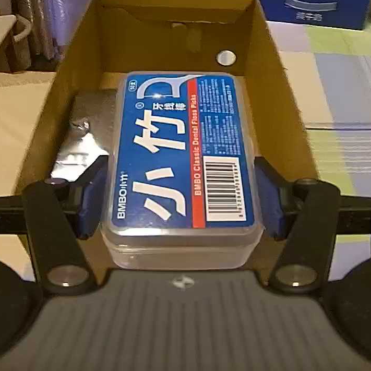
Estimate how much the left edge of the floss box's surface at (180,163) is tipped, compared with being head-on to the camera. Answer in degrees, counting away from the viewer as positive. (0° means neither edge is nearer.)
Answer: -3
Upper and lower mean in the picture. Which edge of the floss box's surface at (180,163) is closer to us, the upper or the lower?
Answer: the lower edge
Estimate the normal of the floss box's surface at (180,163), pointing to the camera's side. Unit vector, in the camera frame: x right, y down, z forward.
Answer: x=0.05, y=-0.51, z=-0.86
